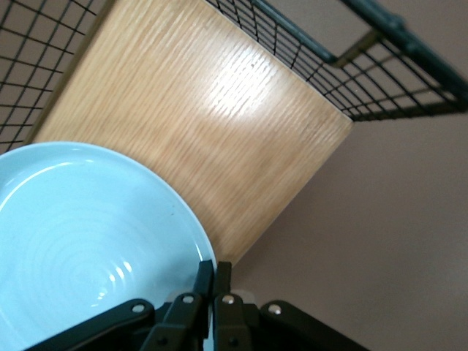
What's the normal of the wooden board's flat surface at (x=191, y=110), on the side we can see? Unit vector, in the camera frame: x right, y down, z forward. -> [-0.07, 0.17, -0.98]
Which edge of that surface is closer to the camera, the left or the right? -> The right edge
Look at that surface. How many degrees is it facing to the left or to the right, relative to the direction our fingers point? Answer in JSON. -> {"direction": "left", "degrees": 4}
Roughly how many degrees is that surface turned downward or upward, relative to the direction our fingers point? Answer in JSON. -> {"direction": "down", "degrees": 3}
